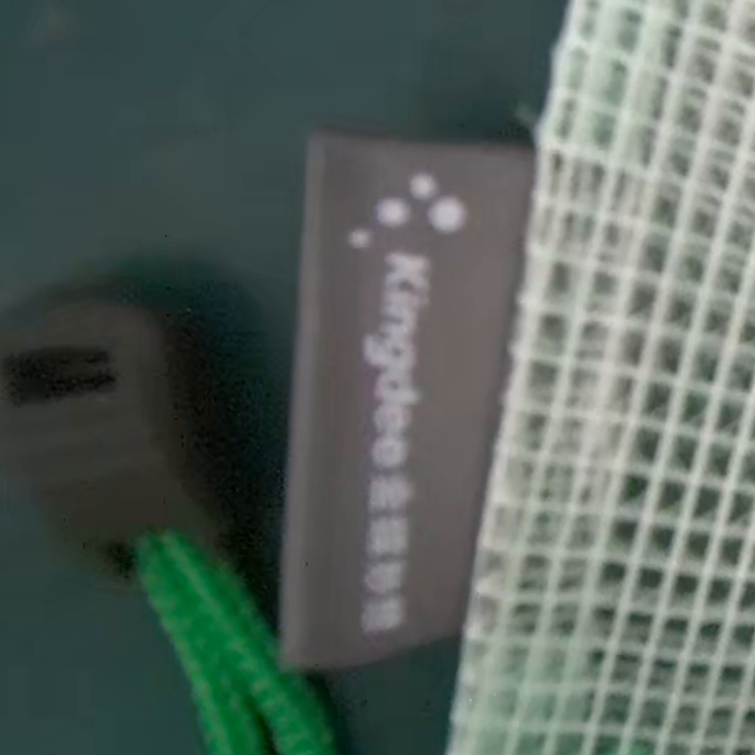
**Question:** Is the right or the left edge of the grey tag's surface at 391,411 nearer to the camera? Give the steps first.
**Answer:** Normal (right, down, forward): [-0.17, 0.29, -0.94]
Result: right

